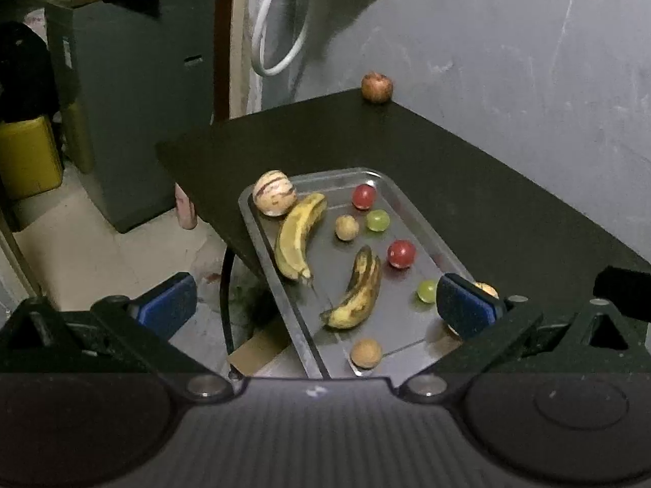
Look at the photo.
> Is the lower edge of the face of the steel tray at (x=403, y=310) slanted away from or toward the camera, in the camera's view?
Toward.
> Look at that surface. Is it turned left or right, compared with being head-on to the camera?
Right.
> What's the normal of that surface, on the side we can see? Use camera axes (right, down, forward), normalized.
x=0.13, y=-0.68, z=-0.72
